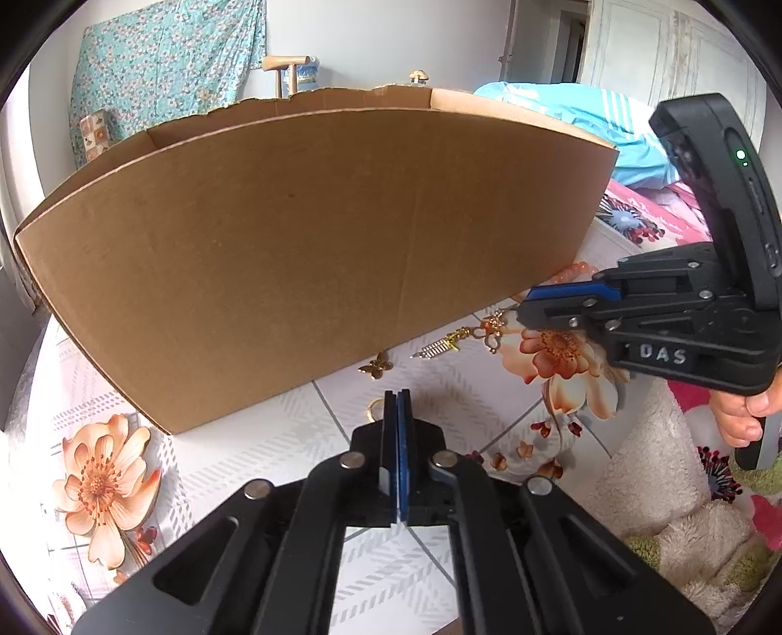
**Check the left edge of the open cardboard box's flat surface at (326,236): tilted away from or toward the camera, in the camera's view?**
Toward the camera.

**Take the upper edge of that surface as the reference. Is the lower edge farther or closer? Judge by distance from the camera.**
Farther.

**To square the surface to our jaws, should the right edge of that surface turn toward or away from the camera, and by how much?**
Turn it 30 degrees toward the camera.

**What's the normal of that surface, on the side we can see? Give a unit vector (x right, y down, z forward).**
[0.50, 0.67, -0.55]

